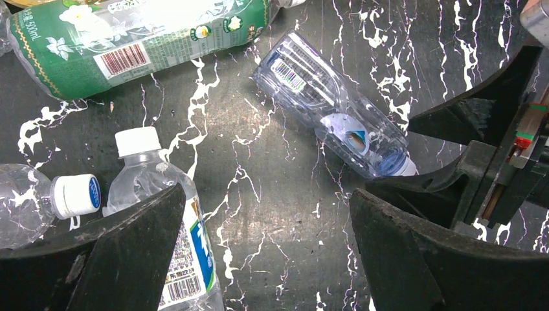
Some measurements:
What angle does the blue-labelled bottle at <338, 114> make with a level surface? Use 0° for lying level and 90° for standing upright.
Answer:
5°.
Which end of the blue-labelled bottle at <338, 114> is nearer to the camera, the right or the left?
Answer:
The left end.
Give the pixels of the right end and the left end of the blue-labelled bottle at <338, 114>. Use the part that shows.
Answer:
<407, 180> and <270, 51>
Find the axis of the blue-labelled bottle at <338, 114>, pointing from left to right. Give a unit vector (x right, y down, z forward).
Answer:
(0.75, 0.60, 0.29)
